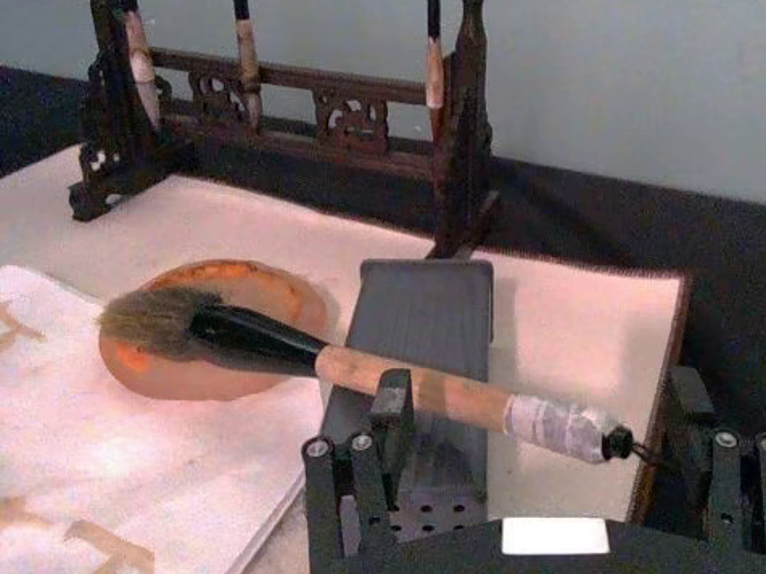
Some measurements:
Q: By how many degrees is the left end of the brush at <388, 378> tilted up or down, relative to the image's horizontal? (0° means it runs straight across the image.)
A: up by 15 deg
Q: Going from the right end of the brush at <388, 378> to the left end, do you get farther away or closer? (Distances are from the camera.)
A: farther away
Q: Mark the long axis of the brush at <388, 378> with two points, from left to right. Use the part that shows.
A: <107, 301> and <648, 448>
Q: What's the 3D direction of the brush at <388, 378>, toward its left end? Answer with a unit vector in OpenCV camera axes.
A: x=-0.73, y=-0.14, z=0.67
